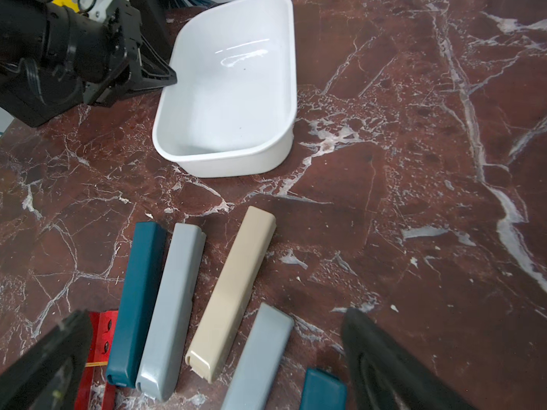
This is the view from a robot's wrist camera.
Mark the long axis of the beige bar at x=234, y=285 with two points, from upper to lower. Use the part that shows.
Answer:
x=265, y=211 and x=198, y=374
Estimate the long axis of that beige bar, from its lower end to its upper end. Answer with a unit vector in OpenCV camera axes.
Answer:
x=0.38, y=-0.89, z=0.24
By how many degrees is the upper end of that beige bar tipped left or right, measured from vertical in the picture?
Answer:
22 deg right
